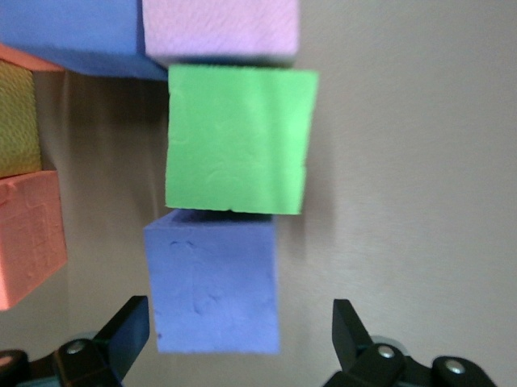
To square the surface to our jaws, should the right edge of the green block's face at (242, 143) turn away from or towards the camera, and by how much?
turn it away from the camera by 1 deg

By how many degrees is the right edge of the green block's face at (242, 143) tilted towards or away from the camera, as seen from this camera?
towards by 5 deg

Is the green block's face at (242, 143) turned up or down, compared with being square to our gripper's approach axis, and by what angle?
down by 3 deg

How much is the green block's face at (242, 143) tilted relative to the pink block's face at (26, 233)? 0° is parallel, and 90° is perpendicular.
82 deg

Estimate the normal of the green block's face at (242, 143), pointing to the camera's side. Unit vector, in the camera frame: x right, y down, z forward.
x=-0.03, y=0.14, z=-0.99

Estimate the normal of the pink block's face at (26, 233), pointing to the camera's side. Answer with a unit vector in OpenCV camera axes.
x=0.99, y=-0.01, z=0.10

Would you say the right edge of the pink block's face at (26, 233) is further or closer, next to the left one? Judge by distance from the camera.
further

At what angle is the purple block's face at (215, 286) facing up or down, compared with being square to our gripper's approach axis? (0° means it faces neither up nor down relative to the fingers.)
down by 4 deg

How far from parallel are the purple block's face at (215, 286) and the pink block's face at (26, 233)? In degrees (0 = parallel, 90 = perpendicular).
82 deg

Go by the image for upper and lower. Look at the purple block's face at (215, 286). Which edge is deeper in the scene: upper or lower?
lower

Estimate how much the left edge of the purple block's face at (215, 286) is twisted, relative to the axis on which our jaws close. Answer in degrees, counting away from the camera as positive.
2

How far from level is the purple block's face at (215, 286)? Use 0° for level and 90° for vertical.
2 deg

